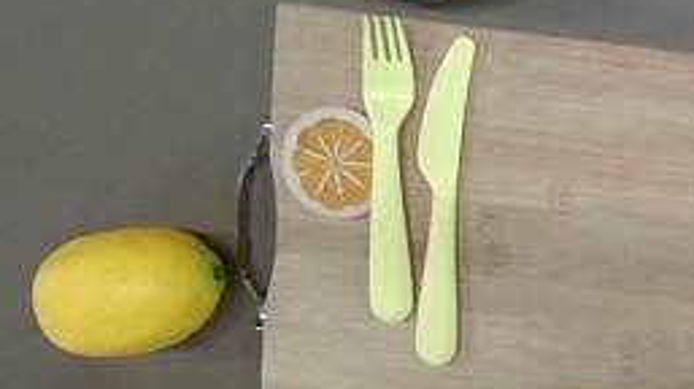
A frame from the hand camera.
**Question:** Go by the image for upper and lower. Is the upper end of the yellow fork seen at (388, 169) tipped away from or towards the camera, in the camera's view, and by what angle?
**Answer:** Towards the camera by 9 degrees

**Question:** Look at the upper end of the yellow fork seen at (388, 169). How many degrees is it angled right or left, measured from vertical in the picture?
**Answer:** 0 degrees

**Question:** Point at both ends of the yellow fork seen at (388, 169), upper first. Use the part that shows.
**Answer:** (387, 17) and (389, 320)

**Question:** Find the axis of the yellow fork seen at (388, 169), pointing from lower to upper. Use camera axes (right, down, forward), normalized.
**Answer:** x=-0.01, y=-0.99, z=-0.17

